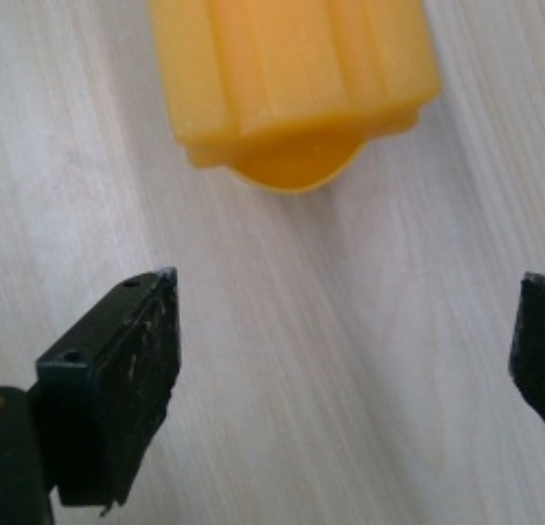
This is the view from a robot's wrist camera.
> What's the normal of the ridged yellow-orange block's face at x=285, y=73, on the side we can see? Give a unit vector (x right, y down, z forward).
(-0.01, -0.09, -1.00)
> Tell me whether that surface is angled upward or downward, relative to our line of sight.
Up.
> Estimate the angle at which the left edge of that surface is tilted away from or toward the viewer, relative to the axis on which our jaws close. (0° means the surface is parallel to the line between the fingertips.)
Toward by 2 degrees.
